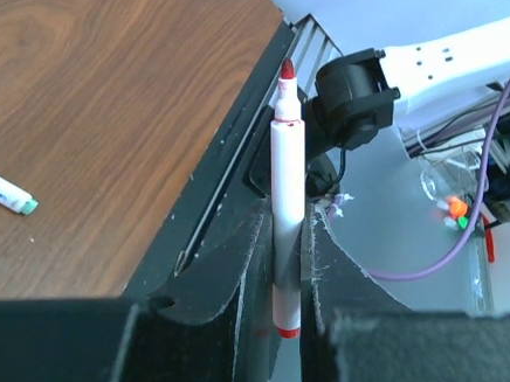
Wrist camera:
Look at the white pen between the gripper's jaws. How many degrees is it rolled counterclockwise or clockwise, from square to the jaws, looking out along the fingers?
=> 1° CW
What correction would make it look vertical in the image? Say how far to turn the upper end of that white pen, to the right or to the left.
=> turn it 1° left
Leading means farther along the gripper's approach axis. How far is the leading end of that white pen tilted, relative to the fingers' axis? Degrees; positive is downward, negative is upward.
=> -55
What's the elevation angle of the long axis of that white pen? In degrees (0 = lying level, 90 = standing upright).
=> 33°
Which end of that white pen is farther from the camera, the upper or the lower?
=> lower
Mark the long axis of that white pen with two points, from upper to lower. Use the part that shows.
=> x=289, y=60 and x=286, y=338
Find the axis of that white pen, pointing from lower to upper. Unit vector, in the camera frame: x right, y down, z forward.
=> (-0.01, -0.94, -0.34)
